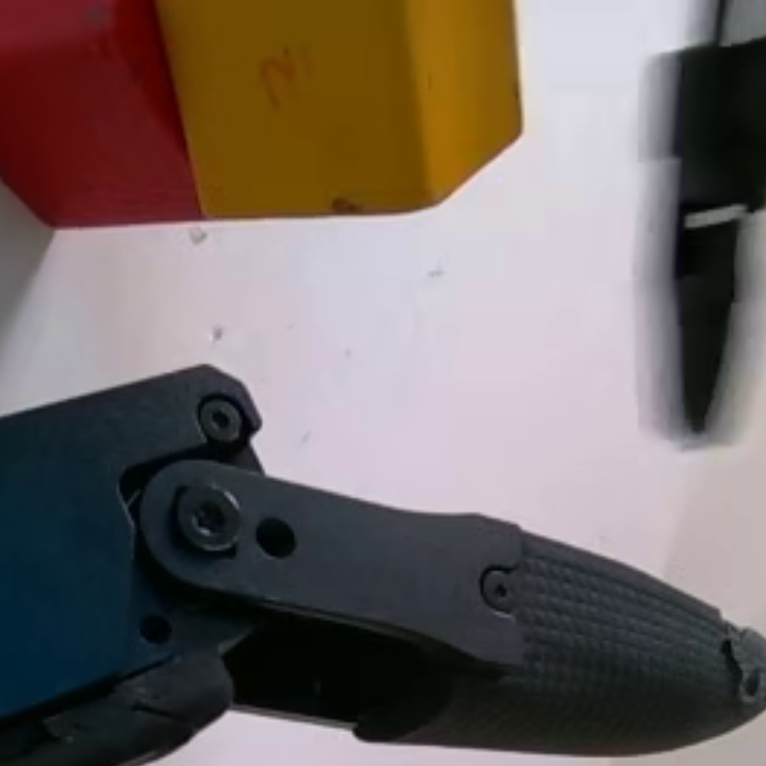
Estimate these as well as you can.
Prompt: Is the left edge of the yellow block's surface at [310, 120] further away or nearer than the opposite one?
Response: further away

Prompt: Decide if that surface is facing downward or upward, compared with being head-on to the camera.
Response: down

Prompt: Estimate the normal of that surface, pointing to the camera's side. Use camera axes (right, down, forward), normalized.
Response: x=-0.38, y=0.47, z=-0.80

